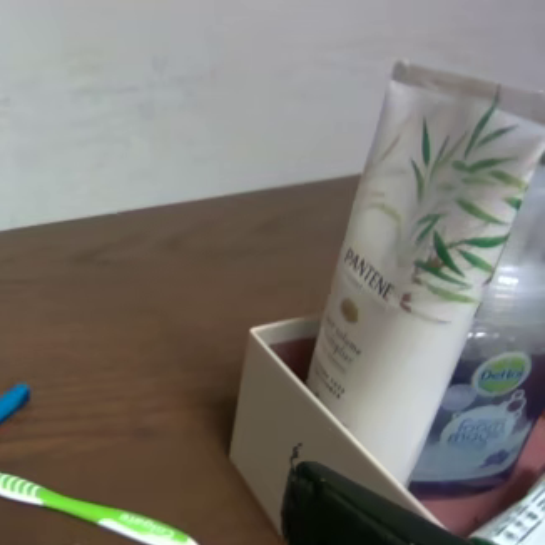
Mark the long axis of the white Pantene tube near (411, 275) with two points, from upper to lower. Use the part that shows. (474, 60) and (356, 465)
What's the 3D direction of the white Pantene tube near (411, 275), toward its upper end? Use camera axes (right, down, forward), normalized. [0.15, -0.95, -0.29]
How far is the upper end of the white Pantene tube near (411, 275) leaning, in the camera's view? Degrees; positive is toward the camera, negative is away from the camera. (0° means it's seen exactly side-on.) 17
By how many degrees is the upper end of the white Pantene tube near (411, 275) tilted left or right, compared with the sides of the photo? right by 16°
